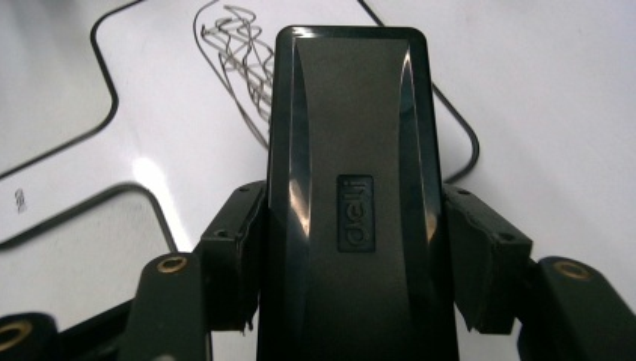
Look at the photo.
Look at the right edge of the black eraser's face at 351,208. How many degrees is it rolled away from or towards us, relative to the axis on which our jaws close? Towards by 1°.
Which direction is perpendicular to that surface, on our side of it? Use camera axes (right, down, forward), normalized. x=0.00, y=-0.21, z=-0.98
